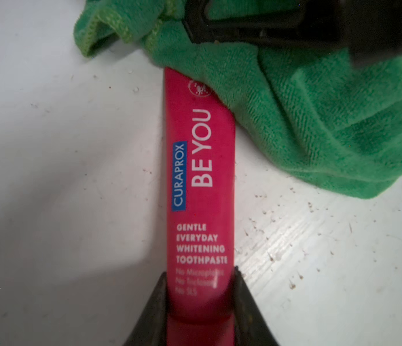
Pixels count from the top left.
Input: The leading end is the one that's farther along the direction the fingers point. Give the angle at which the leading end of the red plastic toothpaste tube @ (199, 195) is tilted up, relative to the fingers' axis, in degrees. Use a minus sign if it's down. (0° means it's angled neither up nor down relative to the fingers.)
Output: 50
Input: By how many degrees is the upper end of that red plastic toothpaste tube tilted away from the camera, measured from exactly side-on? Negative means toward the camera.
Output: 9
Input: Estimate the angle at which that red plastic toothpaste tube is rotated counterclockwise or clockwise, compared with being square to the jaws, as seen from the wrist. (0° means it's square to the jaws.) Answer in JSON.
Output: {"direction": "clockwise", "degrees": 1}
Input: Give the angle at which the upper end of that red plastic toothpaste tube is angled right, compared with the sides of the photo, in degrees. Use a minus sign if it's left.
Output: 1
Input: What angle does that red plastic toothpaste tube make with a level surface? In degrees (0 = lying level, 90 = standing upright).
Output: 4 degrees.
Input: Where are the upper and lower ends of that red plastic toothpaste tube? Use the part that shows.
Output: (201, 68) and (198, 345)
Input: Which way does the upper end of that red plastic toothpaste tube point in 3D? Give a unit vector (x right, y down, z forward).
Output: (0.01, -0.98, 0.21)
